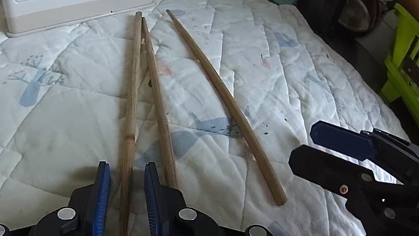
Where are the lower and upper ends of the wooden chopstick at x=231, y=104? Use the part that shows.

x=283, y=204 and x=165, y=11

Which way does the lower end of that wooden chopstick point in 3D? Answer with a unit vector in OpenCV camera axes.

x=0.40, y=0.76, z=-0.51

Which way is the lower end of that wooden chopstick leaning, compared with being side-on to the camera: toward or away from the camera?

toward the camera

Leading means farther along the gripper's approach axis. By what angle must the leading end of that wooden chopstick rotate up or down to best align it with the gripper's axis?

turn it down by 34°

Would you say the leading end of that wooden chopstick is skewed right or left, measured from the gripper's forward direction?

left

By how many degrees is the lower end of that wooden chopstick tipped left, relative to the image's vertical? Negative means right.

-31

